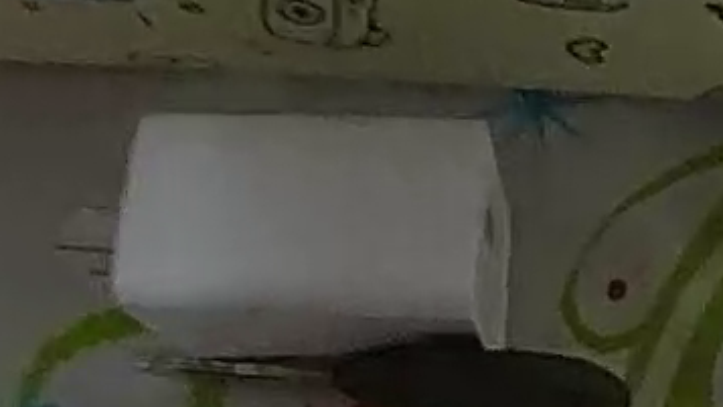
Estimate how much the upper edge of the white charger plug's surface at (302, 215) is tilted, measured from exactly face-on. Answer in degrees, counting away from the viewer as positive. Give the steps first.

Normal (right, down, forward): (-0.19, -0.34, -0.92)
Result: 20

